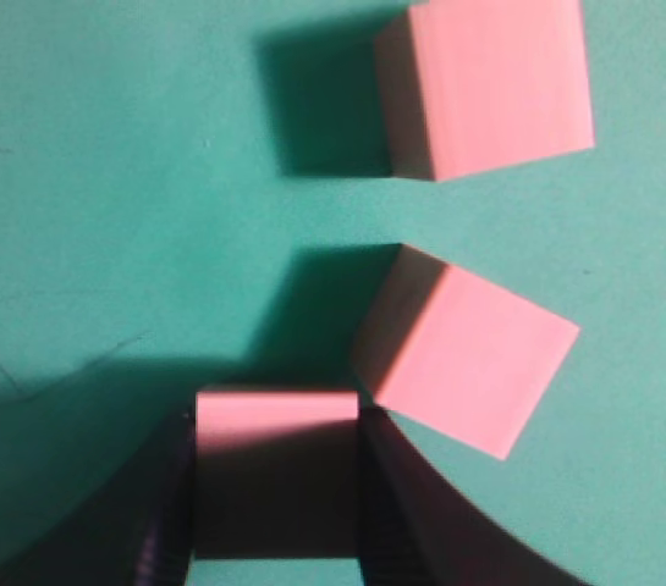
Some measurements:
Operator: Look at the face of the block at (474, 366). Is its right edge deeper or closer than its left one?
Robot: deeper
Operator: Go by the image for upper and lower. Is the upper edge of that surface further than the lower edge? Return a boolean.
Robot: false
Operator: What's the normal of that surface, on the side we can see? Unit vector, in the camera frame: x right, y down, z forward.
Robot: (0.15, 0.23, -0.96)
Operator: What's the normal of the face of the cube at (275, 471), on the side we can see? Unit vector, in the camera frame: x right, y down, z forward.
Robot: (0.12, -0.01, -0.99)
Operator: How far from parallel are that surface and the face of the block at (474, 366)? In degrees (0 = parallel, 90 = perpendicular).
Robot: 14 deg
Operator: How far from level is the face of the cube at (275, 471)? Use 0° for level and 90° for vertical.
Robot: 14 deg
